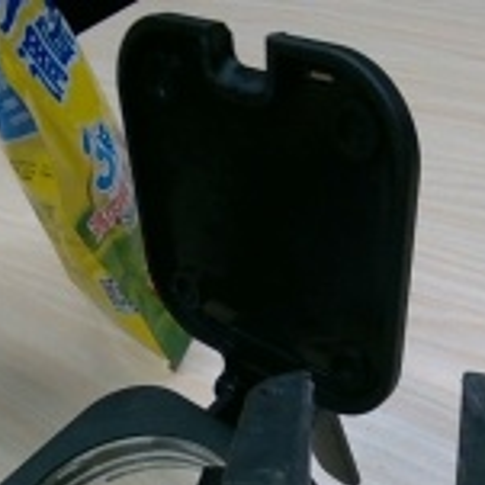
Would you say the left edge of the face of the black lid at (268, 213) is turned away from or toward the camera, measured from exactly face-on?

away from the camera

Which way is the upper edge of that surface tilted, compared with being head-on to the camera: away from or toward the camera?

toward the camera

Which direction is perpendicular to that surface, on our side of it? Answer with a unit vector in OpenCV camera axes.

(-0.73, 0.36, -0.59)

